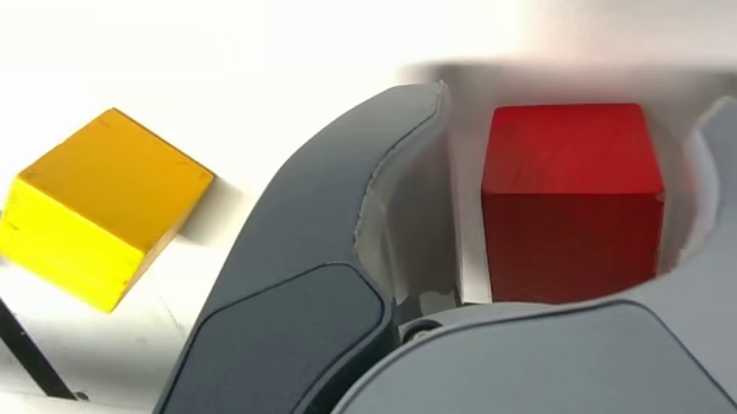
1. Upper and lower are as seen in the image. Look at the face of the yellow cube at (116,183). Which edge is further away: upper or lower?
upper
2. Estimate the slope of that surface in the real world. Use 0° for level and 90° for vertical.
88 degrees
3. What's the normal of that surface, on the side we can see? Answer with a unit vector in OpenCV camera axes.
[0.51, -0.52, -0.69]
